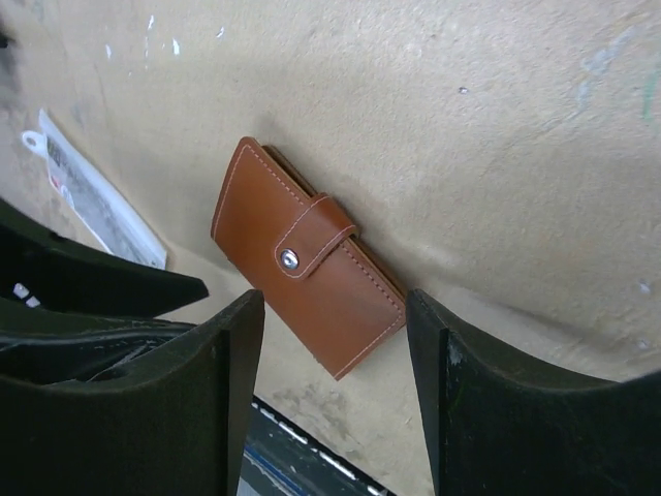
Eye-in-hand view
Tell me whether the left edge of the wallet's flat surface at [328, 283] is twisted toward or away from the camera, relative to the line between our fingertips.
away from the camera

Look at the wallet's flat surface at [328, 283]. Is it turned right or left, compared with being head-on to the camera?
left

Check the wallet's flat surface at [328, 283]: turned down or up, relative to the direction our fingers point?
up

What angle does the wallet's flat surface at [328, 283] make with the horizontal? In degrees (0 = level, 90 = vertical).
2°

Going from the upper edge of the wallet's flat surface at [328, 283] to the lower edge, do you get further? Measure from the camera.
yes

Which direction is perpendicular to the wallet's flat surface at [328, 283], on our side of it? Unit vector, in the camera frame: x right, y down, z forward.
x=-0.61, y=0.34, z=-0.72

